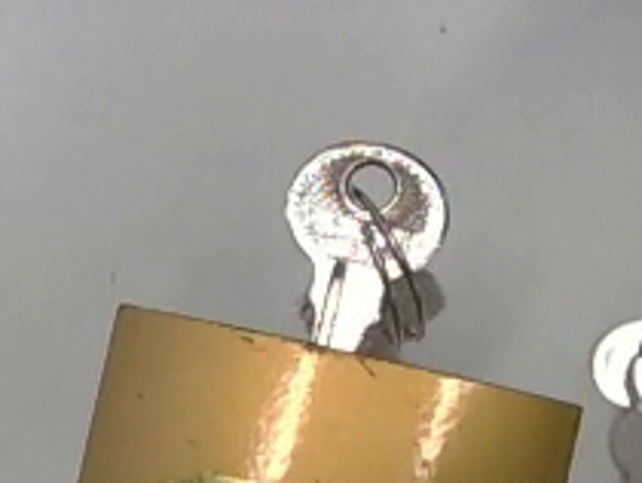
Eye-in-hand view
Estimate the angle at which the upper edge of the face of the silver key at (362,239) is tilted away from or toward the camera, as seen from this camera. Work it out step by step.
Normal (right, down, forward): (-0.01, -0.08, -1.00)
Result: Away from the camera by 5°.
